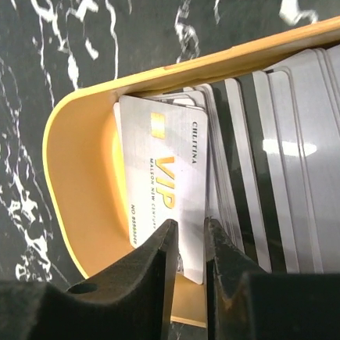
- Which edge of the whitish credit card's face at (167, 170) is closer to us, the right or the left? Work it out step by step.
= Normal (right, down, forward): (-0.51, 0.24, -0.83)
Result: Right.
